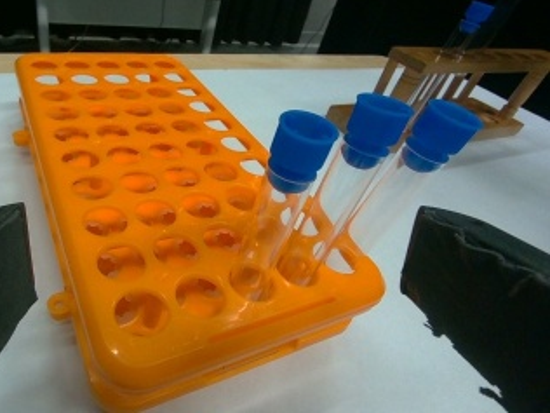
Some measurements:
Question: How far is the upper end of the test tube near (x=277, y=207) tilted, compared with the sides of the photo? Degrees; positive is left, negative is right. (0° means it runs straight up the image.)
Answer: -21

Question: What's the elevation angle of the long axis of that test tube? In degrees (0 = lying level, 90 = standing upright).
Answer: 81 degrees

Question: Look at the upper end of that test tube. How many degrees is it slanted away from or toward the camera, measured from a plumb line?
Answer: 8 degrees toward the camera

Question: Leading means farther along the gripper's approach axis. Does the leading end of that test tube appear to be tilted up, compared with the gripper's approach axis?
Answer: no

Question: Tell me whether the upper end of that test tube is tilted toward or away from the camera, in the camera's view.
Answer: toward the camera

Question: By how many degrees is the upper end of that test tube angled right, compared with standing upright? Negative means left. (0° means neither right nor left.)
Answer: -2

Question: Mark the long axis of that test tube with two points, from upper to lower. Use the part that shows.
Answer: (x=313, y=114) and (x=242, y=296)

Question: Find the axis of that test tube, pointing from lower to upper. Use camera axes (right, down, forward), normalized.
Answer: x=0.25, y=-0.66, z=-0.71

